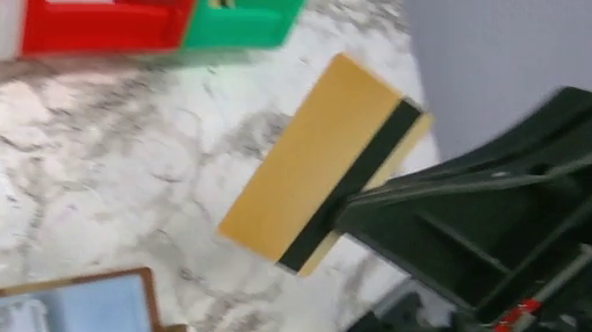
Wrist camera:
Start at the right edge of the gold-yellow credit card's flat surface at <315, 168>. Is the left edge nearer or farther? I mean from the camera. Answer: Nearer
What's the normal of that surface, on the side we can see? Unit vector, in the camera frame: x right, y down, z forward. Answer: [0.31, 0.27, -0.91]
